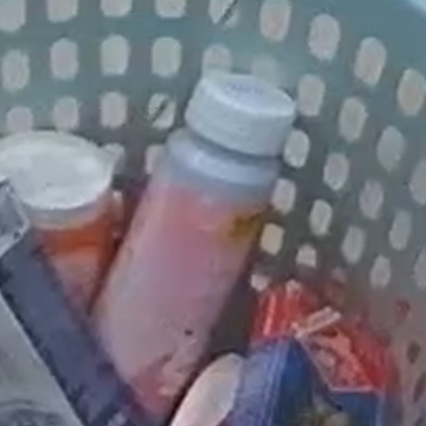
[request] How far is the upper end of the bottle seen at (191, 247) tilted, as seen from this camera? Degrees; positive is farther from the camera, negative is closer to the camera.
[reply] -22
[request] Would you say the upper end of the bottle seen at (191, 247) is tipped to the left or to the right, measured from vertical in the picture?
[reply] To the right.
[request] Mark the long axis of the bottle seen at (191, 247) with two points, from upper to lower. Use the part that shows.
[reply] (255, 77) and (121, 414)
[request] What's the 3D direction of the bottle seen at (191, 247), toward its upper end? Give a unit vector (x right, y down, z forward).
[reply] x=0.32, y=-0.88, z=-0.34
